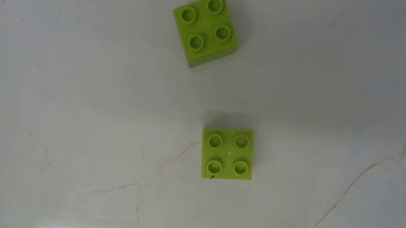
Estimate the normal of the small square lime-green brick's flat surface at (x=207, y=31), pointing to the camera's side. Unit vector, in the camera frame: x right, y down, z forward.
[0.00, -0.04, -1.00]

